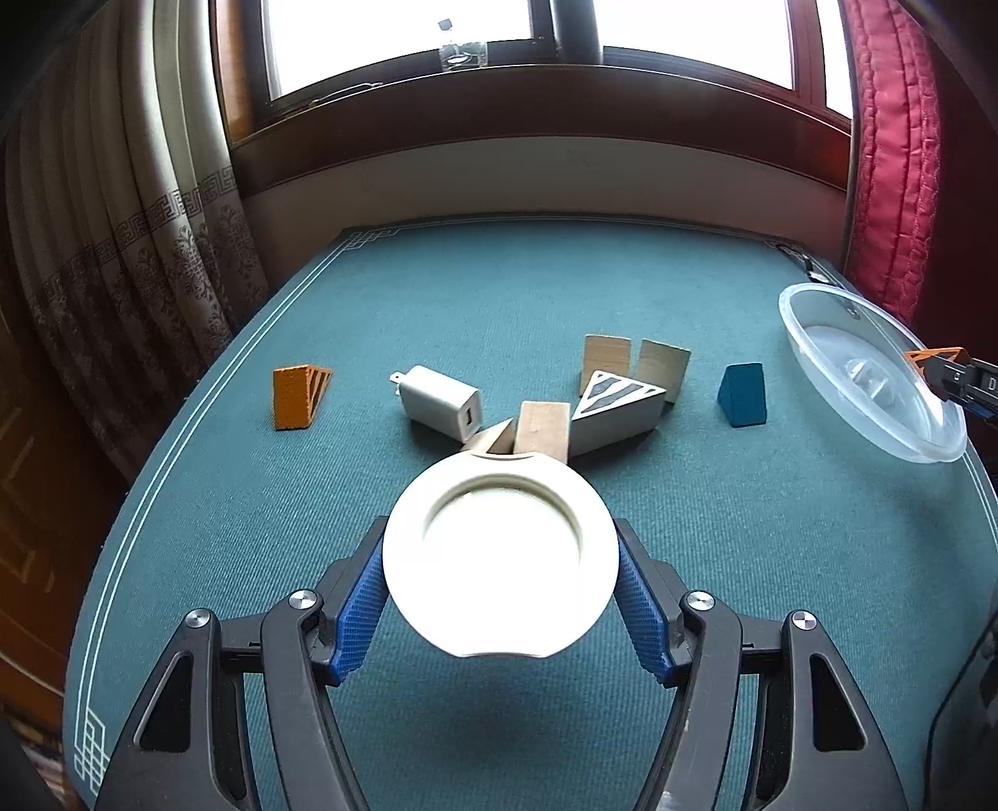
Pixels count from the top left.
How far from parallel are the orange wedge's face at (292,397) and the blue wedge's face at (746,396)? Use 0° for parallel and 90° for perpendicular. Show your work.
Normal (right, down, forward): (-0.01, -0.01, -1.00)
Other normal: (-0.05, -0.02, -1.00)
Result: 2°.

